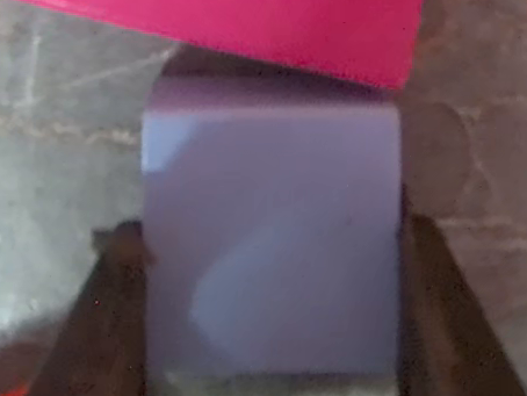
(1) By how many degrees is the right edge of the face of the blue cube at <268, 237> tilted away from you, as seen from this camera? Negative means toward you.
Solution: 1
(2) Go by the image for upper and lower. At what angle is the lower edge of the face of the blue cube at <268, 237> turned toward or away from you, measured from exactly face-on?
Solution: away by 18°
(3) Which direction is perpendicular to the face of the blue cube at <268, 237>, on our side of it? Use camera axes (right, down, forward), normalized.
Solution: [0.02, 0.26, -0.96]
